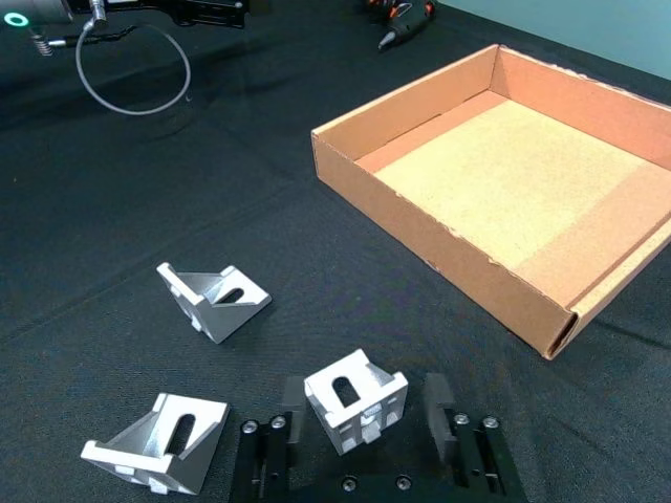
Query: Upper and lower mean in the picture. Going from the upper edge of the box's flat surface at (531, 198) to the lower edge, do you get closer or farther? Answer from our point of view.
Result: closer
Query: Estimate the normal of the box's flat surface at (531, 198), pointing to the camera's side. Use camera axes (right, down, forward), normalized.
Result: x=-0.05, y=-0.65, z=-0.75
